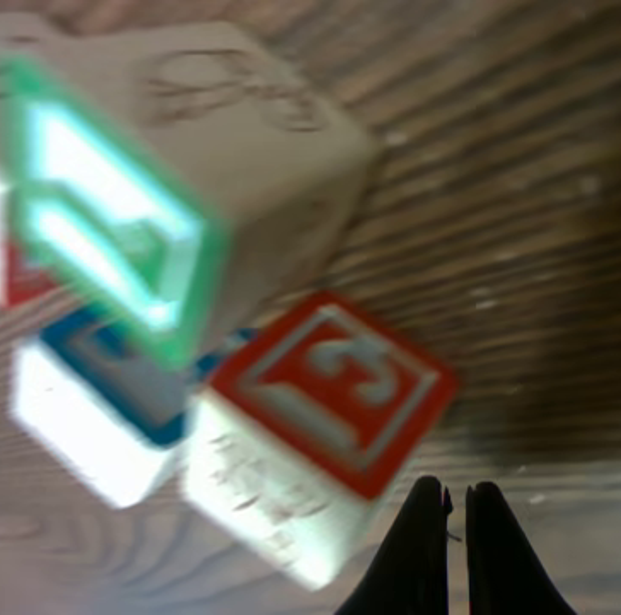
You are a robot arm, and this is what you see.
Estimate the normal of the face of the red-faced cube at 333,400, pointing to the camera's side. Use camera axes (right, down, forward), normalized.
[0.21, -0.62, -0.75]
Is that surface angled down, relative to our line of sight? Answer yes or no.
no
